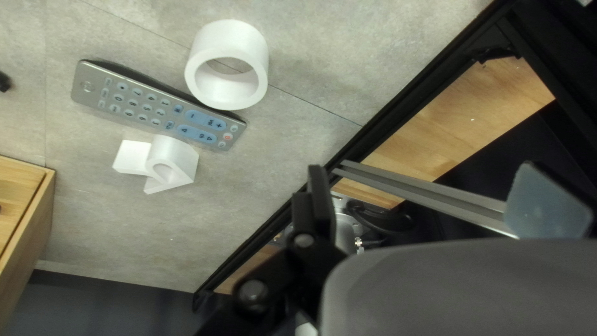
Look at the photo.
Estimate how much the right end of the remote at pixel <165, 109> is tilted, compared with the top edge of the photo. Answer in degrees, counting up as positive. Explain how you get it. Ends: right <240, 141>; left <74, 71>
Result: -23
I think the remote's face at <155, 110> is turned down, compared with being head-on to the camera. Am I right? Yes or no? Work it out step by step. Normal (right, down, forward): x=0.11, y=0.78, z=-0.62
Result: yes
